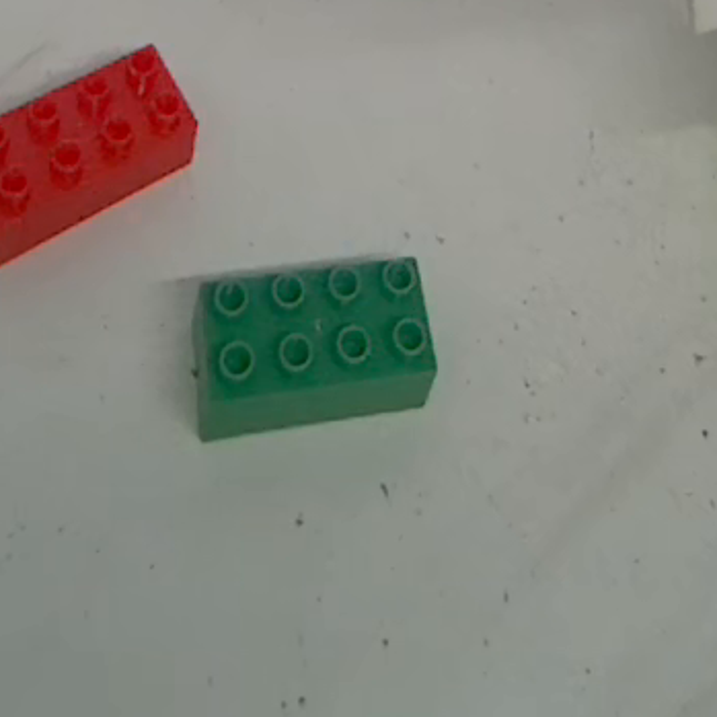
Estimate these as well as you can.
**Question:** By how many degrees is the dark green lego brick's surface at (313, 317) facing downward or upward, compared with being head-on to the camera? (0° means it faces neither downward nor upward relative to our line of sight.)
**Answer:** 25 degrees upward

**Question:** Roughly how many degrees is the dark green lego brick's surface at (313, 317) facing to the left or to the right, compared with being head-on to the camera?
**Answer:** 10 degrees to the right

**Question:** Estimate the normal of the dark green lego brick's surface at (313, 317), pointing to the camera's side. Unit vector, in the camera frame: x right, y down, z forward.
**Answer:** x=0.18, y=-0.40, z=-0.90

